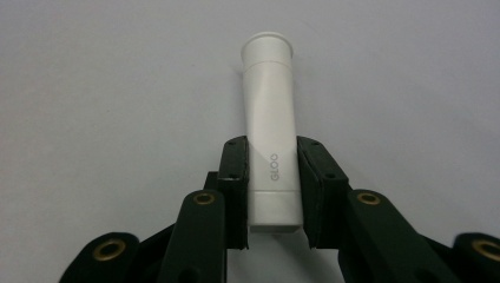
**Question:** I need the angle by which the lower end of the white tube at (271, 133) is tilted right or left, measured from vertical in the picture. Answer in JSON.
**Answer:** {"direction": "right", "degrees": 4}

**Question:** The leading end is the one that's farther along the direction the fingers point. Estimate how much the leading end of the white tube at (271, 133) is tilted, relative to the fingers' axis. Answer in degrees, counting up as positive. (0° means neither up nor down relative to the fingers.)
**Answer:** 46

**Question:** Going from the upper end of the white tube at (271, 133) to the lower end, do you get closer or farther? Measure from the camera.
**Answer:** Closer

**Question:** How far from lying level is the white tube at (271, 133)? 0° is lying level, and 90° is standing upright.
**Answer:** 3°

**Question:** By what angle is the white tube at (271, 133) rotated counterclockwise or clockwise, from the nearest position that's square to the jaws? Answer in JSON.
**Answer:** {"direction": "counterclockwise", "degrees": 3}

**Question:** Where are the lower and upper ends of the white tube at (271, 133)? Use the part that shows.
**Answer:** (278, 232) and (263, 32)

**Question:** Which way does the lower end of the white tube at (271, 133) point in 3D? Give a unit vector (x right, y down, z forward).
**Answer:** (0.03, 0.90, -0.43)

